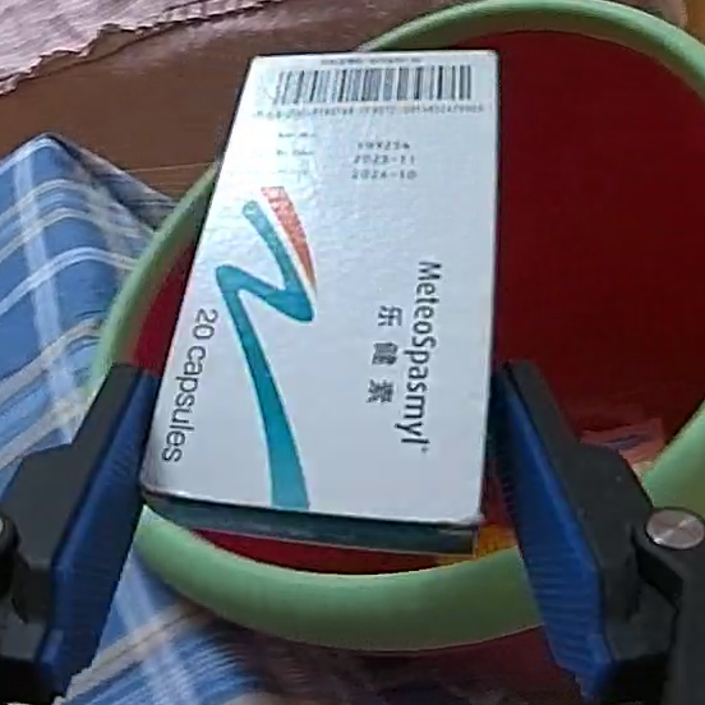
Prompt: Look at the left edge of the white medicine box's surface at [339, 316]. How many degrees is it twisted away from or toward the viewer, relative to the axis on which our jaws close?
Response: 11 degrees away

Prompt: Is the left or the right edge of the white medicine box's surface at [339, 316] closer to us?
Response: Right

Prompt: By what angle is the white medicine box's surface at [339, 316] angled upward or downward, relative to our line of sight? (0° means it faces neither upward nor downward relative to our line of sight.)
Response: 29 degrees up

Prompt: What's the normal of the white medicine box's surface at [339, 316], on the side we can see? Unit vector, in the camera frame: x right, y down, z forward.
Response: [-0.15, -0.44, -0.89]

